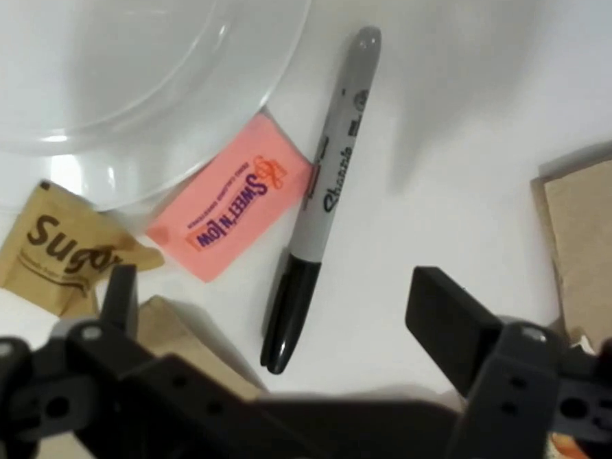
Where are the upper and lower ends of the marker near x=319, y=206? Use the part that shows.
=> x=372, y=26 and x=271, y=372
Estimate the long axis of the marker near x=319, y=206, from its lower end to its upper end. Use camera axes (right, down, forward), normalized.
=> x=0.26, y=-0.95, z=-0.19
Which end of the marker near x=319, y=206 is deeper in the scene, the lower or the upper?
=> Lower
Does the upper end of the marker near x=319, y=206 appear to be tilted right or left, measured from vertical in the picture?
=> Right
